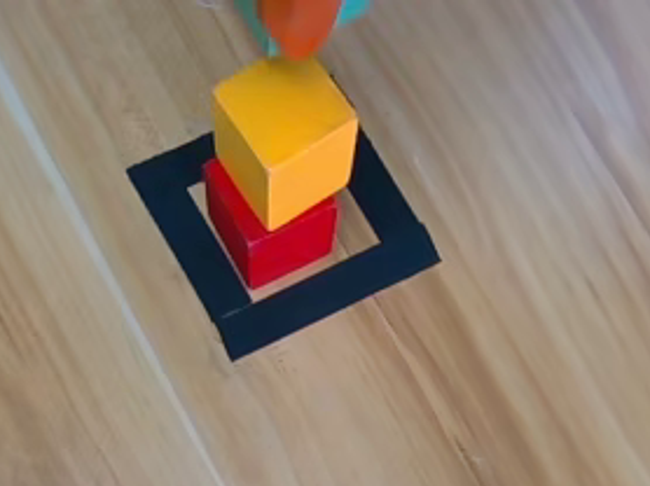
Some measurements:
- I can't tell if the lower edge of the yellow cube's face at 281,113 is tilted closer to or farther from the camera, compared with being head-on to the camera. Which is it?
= Closer to the camera
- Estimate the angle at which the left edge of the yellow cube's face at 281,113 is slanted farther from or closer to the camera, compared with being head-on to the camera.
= Closer to the camera by 2°
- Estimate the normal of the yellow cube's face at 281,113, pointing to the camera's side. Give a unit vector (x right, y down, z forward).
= (0.08, -0.49, -0.87)
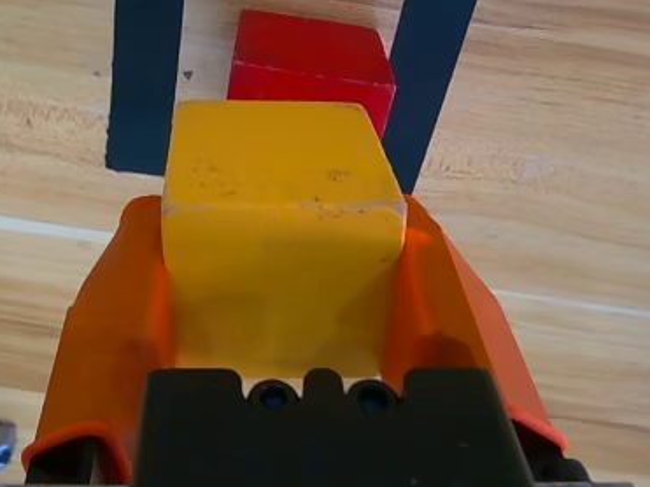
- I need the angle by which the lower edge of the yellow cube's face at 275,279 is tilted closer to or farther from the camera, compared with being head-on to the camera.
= Farther from the camera by 40°
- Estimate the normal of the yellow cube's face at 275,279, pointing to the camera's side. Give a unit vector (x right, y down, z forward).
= (0.11, 0.60, -0.80)
